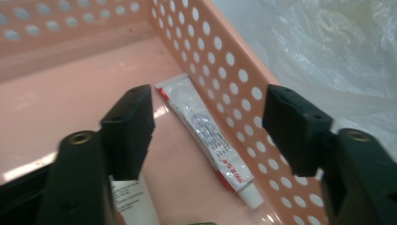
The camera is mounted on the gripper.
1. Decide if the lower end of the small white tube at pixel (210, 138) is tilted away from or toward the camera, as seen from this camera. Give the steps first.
Ends: lower (257, 206); upper (167, 77)
Axis, upper to lower (right, down, forward): [0.55, 0.77, -0.32]
Result: Toward.
